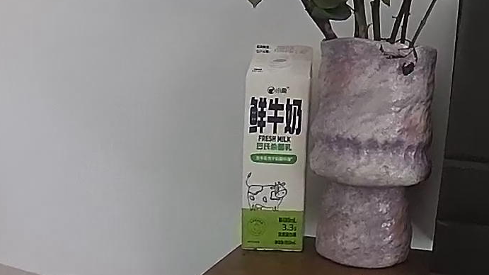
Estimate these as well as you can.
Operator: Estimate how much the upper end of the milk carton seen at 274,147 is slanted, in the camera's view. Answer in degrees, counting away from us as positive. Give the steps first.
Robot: Ends: upper 279,45; lower 272,250
Axis, lower to upper (right, down, forward): (0.02, -1.00, -0.10)
Result: -7
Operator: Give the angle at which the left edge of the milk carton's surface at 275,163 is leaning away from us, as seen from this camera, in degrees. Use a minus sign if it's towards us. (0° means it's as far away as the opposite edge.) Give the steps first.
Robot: Normal (right, down, forward): (-0.17, 0.10, -0.98)
Result: 7
